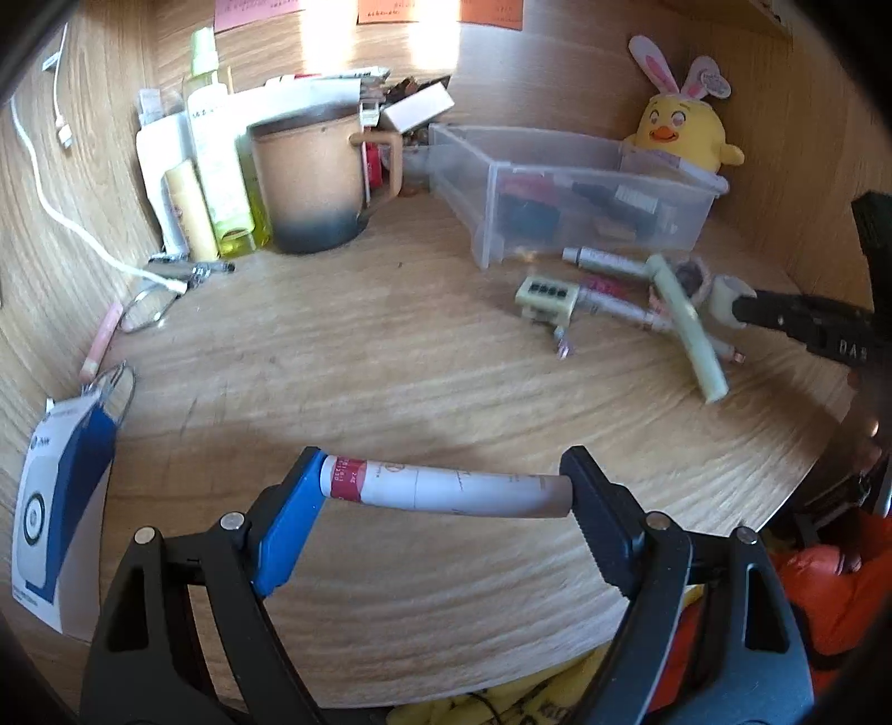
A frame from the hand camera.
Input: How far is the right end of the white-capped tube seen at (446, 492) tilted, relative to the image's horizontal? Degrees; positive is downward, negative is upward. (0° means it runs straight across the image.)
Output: 6
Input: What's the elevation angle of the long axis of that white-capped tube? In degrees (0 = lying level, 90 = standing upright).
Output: 1 degree.
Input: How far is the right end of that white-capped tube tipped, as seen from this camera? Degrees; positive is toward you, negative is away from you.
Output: 1
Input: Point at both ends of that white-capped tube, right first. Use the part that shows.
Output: (572, 498) and (320, 474)
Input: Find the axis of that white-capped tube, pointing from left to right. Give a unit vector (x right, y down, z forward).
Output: (0.99, 0.09, -0.05)
